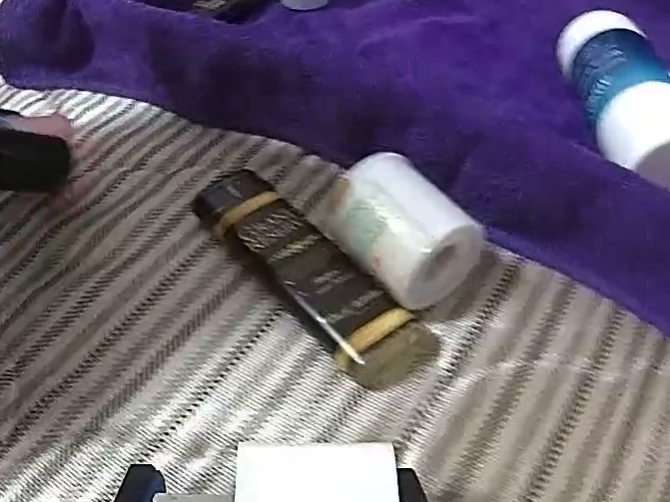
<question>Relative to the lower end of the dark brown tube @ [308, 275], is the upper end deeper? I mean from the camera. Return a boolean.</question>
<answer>True</answer>
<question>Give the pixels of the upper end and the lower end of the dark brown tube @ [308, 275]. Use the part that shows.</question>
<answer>[212, 179] and [403, 373]</answer>
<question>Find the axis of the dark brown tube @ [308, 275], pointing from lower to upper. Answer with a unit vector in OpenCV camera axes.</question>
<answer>(-0.60, -0.57, 0.56)</answer>
